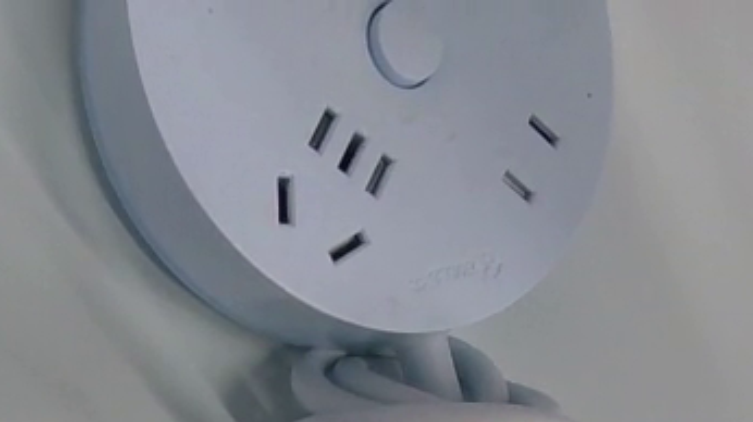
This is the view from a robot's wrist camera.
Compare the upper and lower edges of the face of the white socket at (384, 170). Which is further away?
the upper edge
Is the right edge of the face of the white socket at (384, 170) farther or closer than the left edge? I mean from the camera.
farther
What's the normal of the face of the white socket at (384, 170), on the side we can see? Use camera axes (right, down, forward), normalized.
x=0.52, y=-0.19, z=-0.83
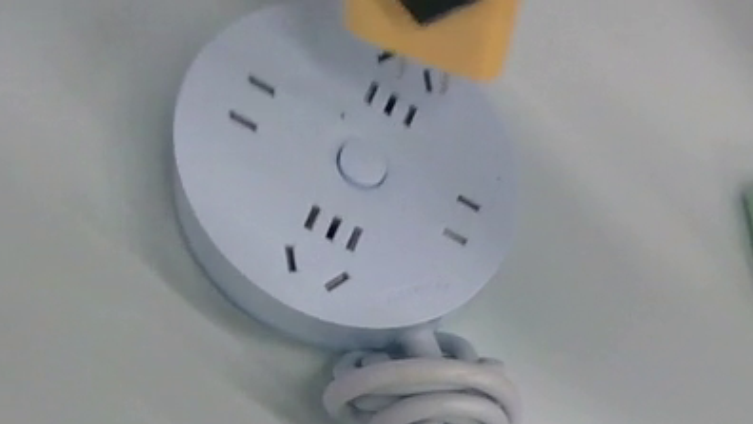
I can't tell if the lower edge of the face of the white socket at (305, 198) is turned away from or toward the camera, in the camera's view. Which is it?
toward the camera
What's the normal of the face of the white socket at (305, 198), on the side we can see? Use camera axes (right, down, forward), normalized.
x=0.20, y=-0.36, z=-0.91
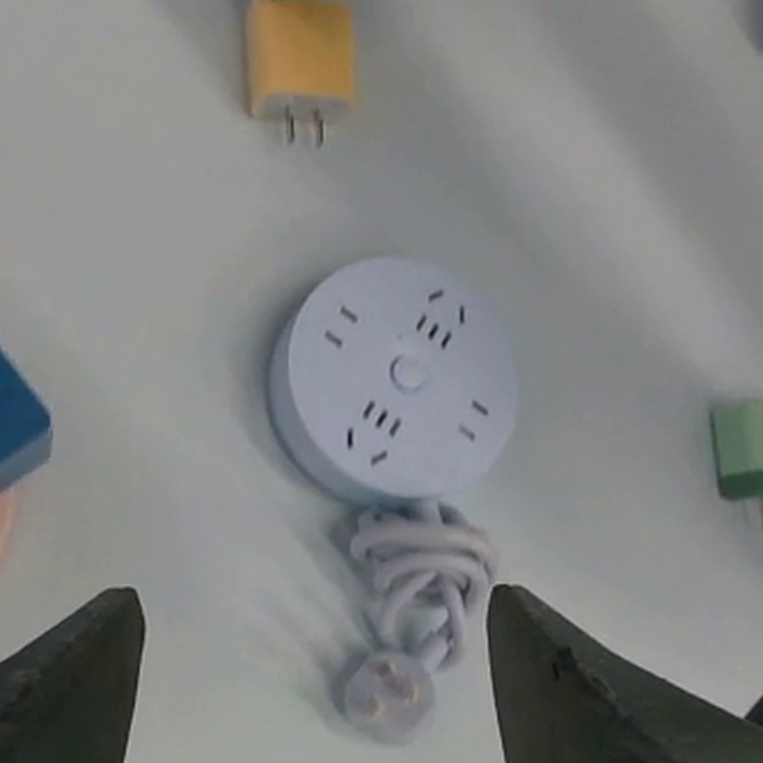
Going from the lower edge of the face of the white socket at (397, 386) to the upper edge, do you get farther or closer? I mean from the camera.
farther
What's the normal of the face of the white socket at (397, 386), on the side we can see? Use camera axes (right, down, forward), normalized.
x=0.34, y=-0.28, z=-0.90
